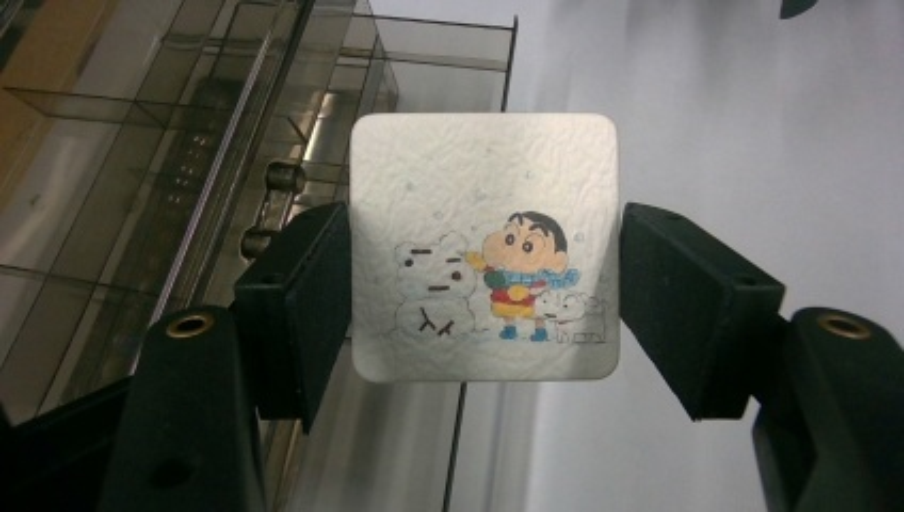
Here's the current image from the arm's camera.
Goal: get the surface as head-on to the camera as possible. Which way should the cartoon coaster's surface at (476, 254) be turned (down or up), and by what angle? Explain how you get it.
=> Normal (right, down, forward): [-0.02, -0.03, -1.00]
Result: turn it down by 2°
